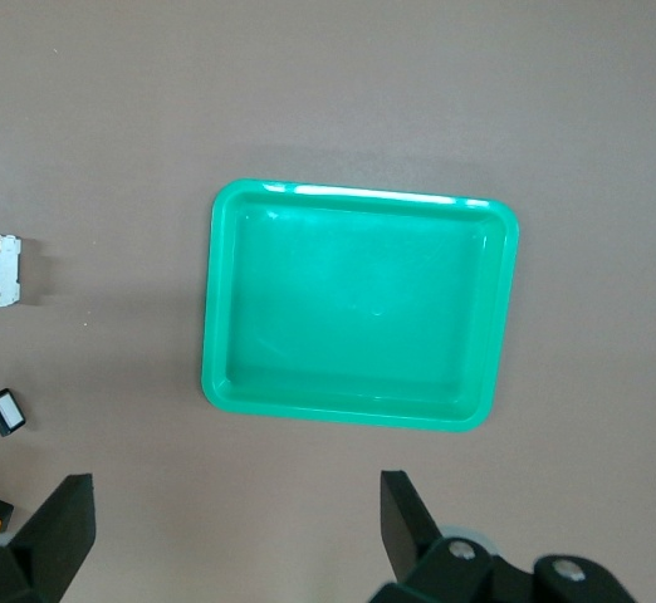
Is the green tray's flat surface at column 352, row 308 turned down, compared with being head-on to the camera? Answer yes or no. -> yes
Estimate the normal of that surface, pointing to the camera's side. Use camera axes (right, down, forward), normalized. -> x=0.08, y=0.15, z=-0.99
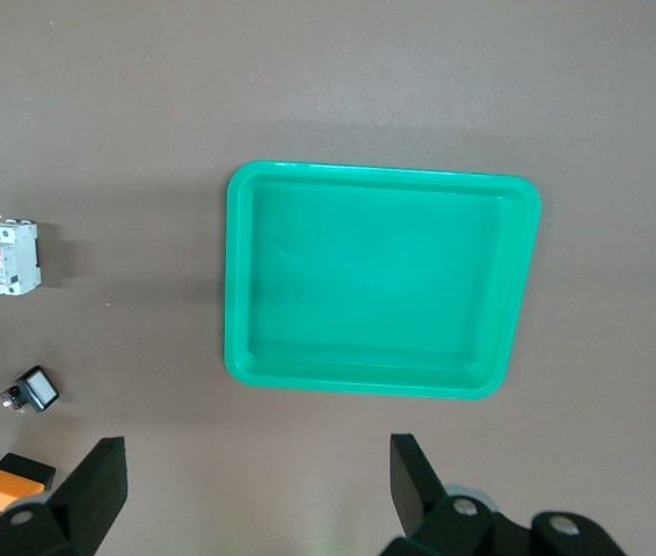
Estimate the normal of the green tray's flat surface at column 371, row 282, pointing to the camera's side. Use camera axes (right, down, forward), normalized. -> x=0.05, y=0.27, z=-0.96
